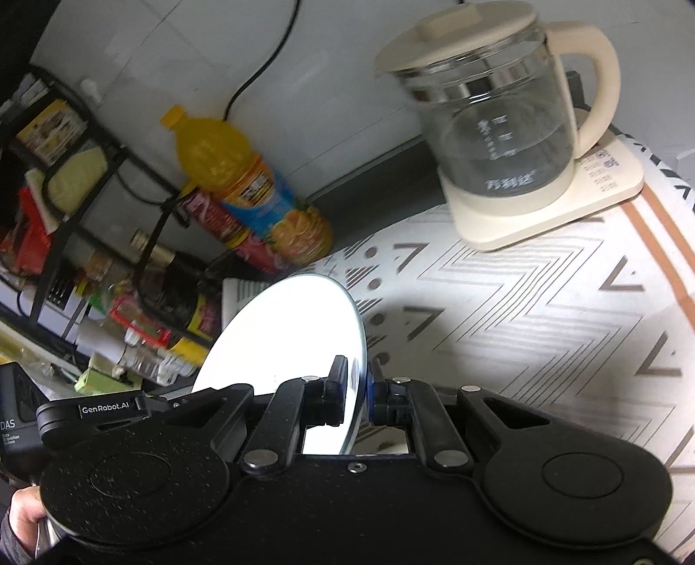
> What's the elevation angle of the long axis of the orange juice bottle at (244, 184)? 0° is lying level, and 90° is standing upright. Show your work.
Ends: left (168, 110); right (321, 258)
Axis, right to left (right, down, forward): (-0.58, -0.56, -0.60)
Up: (-0.55, -0.49, -0.68)
Result: 84 degrees
